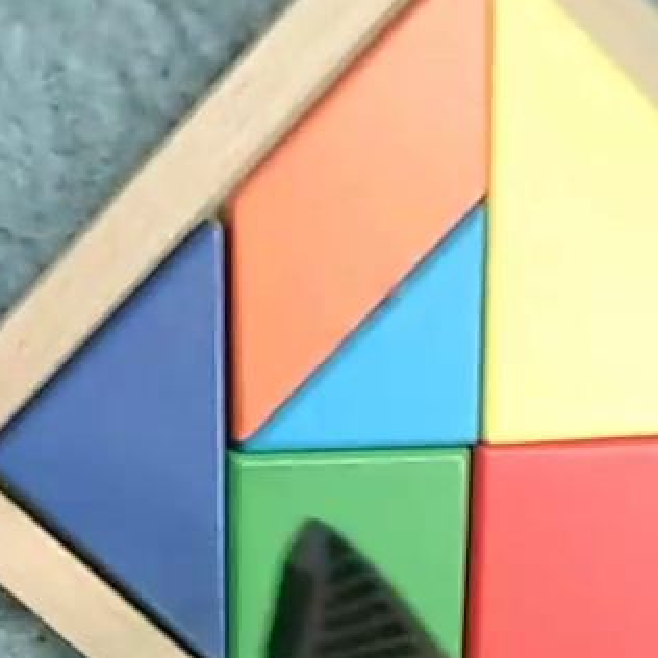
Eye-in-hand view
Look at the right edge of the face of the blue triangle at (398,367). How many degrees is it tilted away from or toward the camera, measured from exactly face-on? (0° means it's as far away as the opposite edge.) away by 23°
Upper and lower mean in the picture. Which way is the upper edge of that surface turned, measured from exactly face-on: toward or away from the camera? toward
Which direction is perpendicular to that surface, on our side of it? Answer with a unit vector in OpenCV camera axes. [0.33, 0.10, -0.94]
